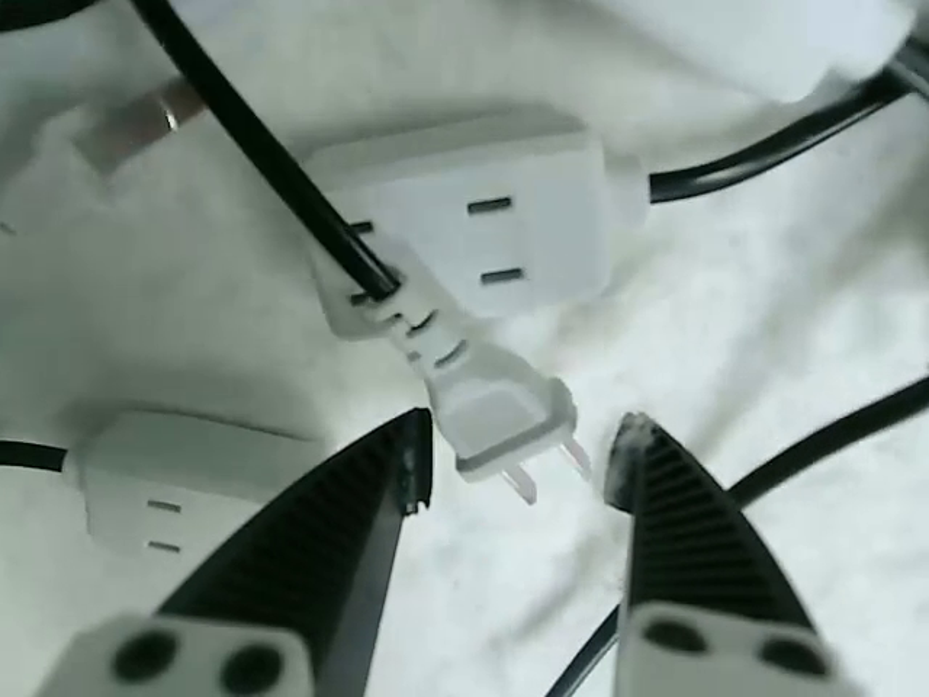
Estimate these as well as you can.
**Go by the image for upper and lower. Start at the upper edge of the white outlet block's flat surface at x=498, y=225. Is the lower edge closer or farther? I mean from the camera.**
farther

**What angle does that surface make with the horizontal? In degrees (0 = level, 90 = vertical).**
0 degrees

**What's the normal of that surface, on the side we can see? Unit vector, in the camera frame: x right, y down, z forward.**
(-0.03, 0.47, -0.88)

